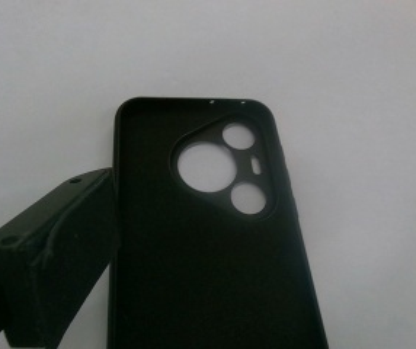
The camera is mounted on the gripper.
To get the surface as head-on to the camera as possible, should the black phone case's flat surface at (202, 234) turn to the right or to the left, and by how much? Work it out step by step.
Normal (right, down, forward): x=0.12, y=-0.49, z=-0.86
Result: Turn it 6° to the left
